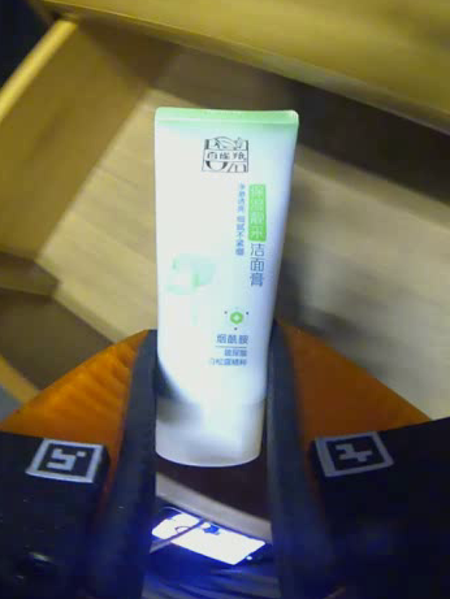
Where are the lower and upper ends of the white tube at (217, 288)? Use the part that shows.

(206, 465) and (226, 108)

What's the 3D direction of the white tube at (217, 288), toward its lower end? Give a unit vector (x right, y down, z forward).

[-0.05, 0.94, 0.35]

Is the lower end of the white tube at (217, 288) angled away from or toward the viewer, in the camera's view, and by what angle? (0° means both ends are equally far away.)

24° away

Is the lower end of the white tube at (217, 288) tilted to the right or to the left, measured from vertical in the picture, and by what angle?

3° left

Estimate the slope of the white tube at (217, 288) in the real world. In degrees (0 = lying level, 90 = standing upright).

19°

